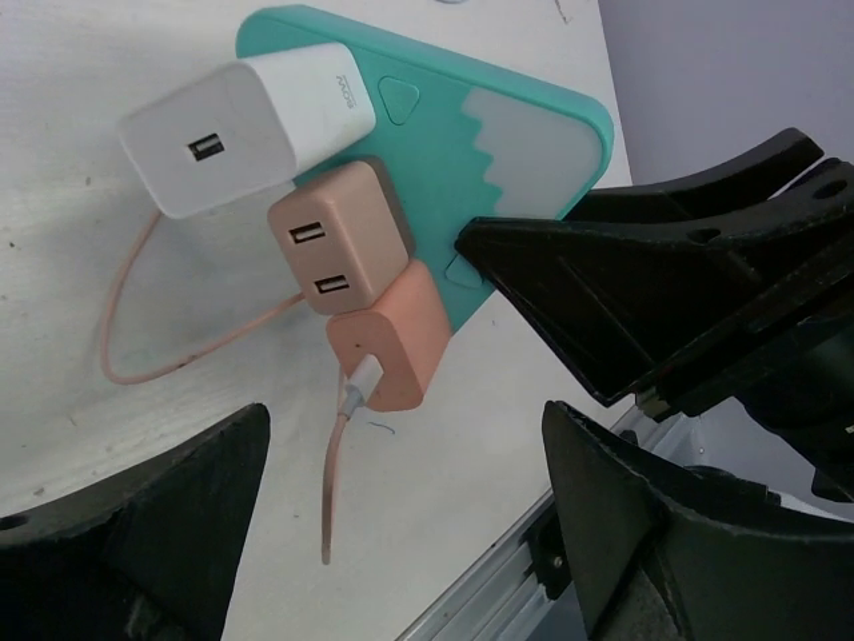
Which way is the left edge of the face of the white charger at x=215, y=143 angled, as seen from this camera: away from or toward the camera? away from the camera
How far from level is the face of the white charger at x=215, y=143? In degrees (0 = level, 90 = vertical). 60°
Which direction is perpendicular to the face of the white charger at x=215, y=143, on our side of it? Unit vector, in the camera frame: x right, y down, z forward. (-0.13, 0.52, -0.84)
